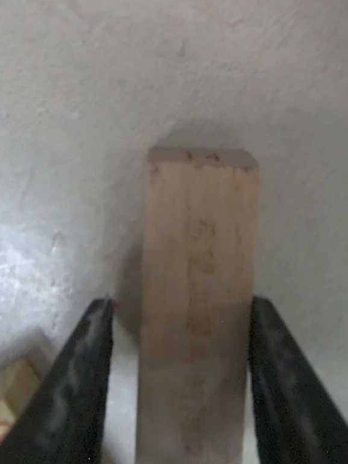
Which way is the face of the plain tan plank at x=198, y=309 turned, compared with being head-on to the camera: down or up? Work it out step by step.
Normal (right, down, forward): (0.07, 0.36, -0.93)
Result: down
